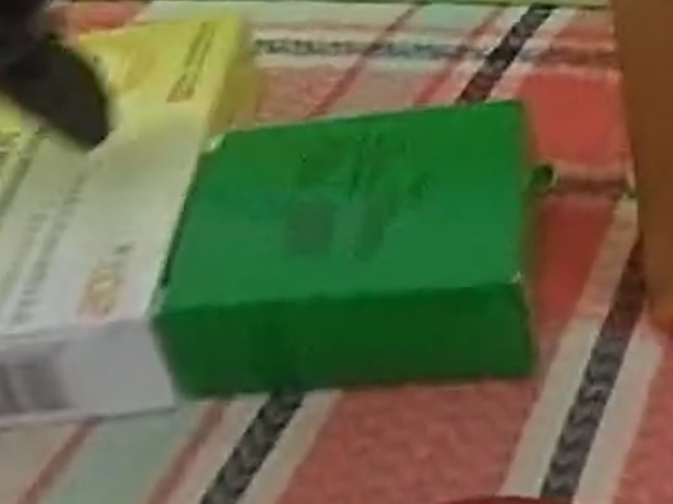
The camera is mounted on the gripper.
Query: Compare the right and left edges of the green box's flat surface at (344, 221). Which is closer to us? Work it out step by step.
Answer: Normal (right, down, forward): [-0.18, -0.80, -0.57]
Result: the right edge
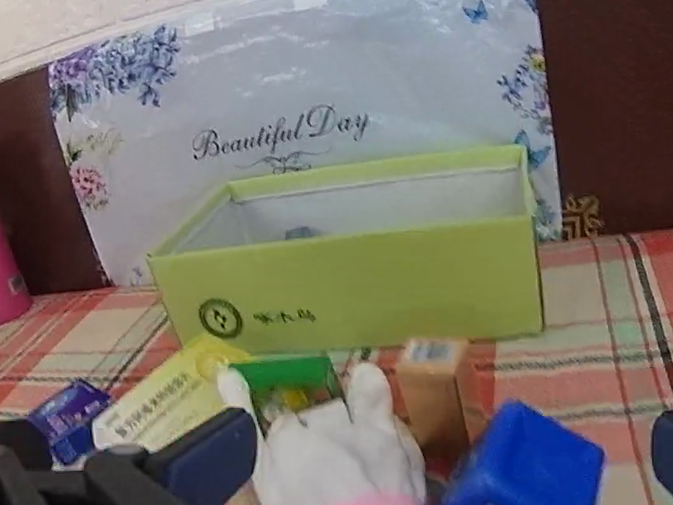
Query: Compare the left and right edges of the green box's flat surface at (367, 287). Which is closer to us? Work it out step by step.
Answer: Normal (right, down, forward): [-0.22, 0.48, -0.85]
Result: the right edge
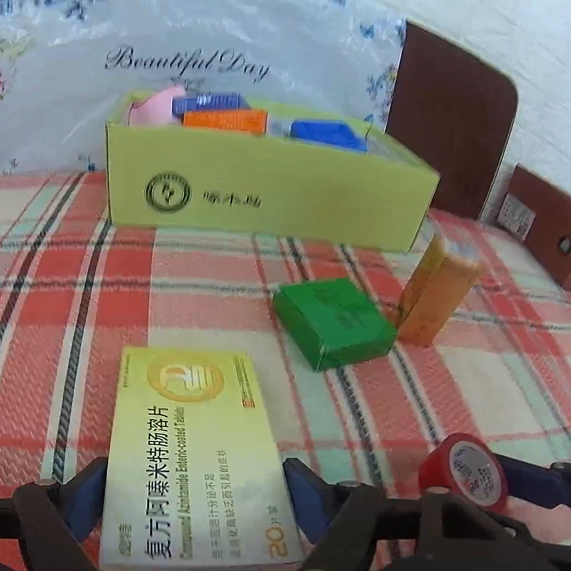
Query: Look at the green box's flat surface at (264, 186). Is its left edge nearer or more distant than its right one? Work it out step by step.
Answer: Normal (right, down, forward): [0.19, 0.63, -0.75]
Result: nearer
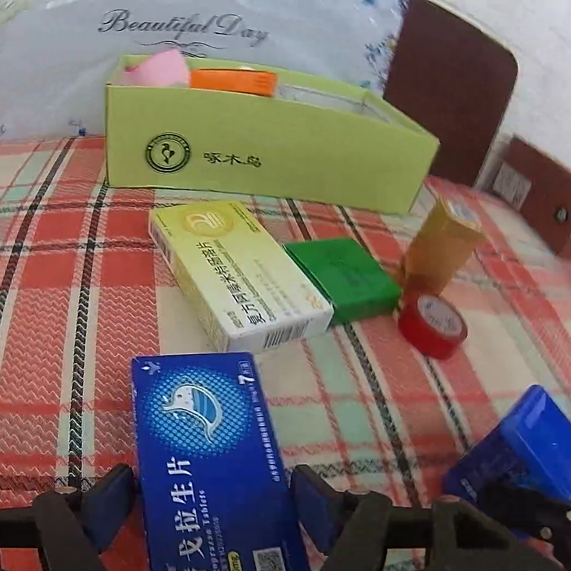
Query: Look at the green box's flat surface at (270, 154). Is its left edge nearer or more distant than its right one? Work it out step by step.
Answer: Normal (right, down, forward): [0.22, 0.69, -0.69]
Result: nearer
